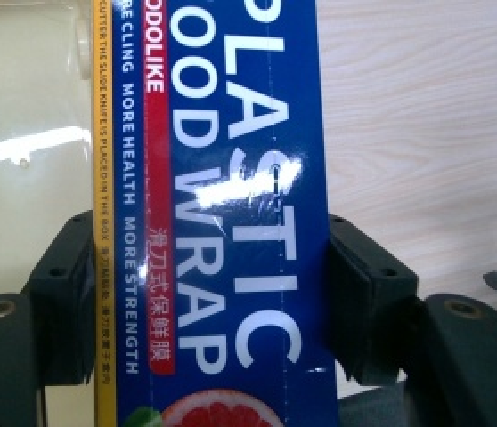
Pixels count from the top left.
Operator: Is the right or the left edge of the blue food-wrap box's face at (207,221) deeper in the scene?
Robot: The right edge
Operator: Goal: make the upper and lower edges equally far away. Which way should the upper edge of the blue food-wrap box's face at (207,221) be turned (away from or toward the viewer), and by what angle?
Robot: Turn it 6 degrees toward the viewer
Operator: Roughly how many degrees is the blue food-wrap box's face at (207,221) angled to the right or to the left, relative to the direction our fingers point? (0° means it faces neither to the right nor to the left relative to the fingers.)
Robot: 4 degrees to the right
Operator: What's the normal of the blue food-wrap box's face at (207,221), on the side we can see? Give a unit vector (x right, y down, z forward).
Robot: (0.27, -0.13, -0.95)
